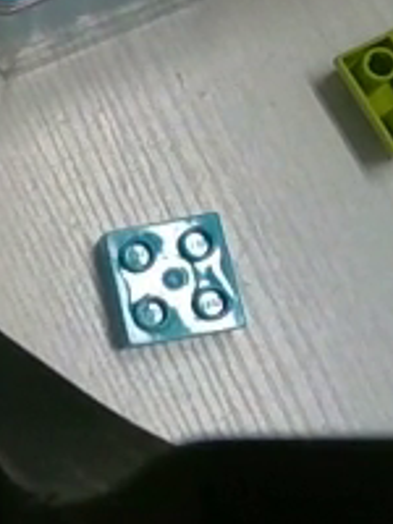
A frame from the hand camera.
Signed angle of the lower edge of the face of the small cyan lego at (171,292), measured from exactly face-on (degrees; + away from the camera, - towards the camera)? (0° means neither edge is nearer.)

-5

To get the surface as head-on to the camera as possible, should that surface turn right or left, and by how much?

turn it 9 degrees left

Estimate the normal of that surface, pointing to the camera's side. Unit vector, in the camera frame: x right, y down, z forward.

x=0.17, y=-0.11, z=-0.98

